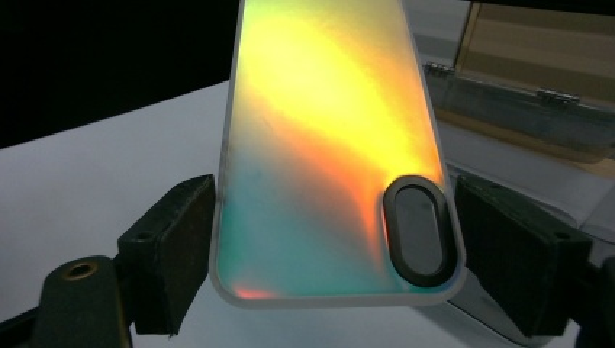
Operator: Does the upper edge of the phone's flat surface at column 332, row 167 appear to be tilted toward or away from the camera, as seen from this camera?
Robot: away from the camera
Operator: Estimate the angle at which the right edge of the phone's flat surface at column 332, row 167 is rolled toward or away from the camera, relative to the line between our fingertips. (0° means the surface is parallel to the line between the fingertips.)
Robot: toward the camera by 1°
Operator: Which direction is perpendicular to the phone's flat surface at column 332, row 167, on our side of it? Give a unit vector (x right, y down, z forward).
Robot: x=-0.01, y=-0.34, z=-0.94
